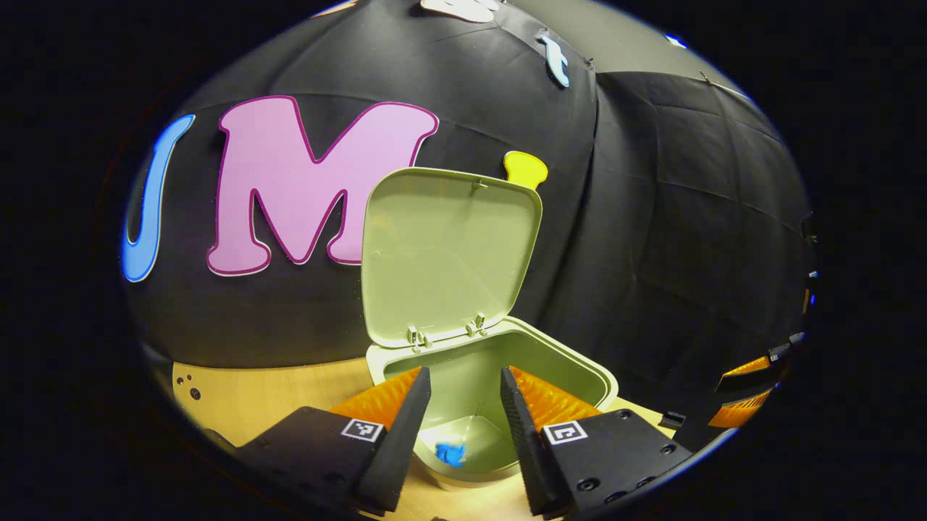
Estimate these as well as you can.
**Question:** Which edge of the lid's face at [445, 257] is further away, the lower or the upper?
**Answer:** the lower edge

